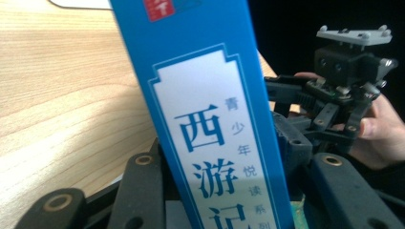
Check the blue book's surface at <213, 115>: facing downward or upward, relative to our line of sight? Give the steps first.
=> Normal (right, down, forward): [-0.09, 0.30, -0.95]
Result: Downward
